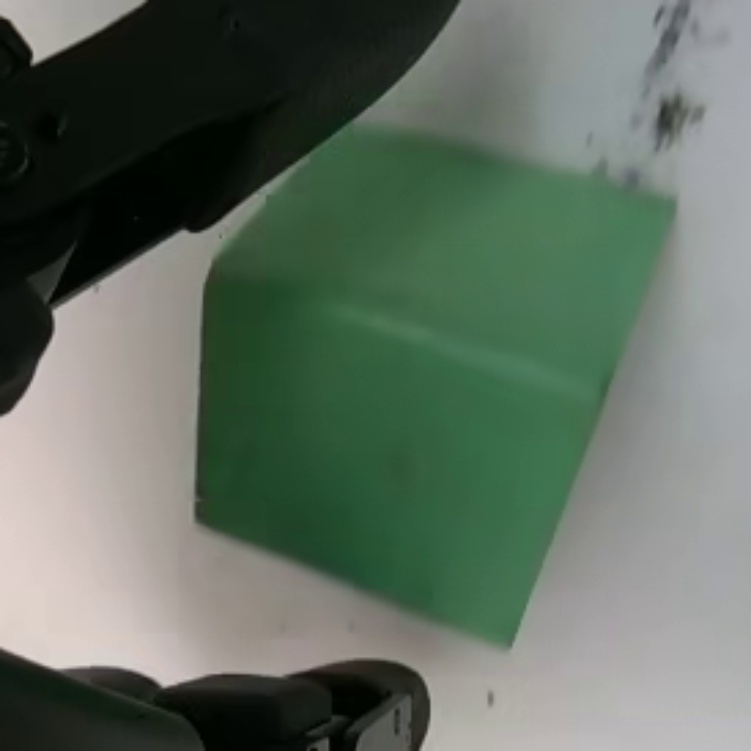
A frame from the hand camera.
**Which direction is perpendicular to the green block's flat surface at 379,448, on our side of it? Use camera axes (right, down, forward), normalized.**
[-0.36, 0.49, -0.80]

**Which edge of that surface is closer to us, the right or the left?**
Right.

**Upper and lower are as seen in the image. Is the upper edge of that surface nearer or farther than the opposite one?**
Nearer.

